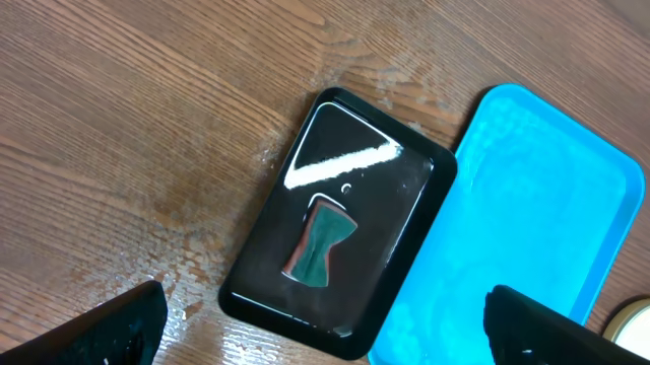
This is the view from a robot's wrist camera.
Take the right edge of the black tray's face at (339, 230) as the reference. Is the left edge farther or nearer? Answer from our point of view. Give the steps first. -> Normal (right, down, forward): (0.20, 0.07, -0.98)
Result: Nearer.
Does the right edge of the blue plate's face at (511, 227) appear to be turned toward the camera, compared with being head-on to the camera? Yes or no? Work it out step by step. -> Normal (right, down, forward): (0.20, 0.07, -0.98)
Result: No.
